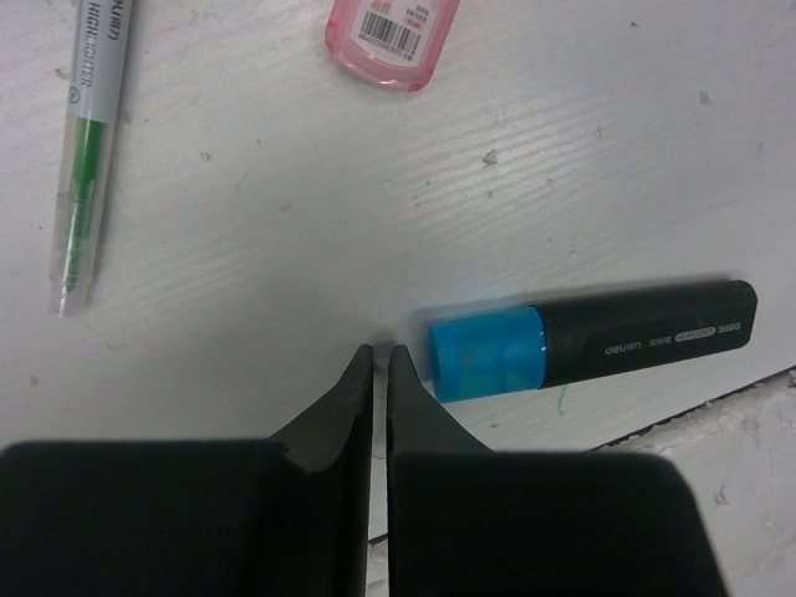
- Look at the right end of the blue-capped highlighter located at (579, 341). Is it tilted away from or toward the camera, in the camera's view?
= Away from the camera
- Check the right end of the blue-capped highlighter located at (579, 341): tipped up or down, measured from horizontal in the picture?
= Up
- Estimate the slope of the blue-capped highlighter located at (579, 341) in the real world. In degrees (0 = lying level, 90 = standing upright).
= 2°
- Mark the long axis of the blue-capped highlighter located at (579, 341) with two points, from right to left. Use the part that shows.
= (759, 308) and (430, 368)
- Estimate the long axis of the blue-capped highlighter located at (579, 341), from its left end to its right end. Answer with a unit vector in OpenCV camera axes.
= (0.98, -0.16, 0.10)
